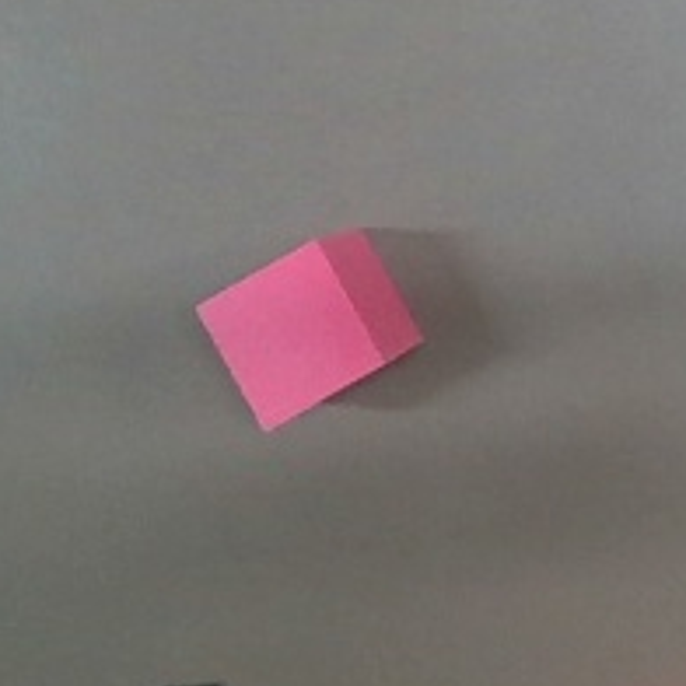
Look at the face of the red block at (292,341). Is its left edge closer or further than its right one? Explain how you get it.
Normal (right, down, forward): [-0.31, 0.13, -0.94]
Result: Further

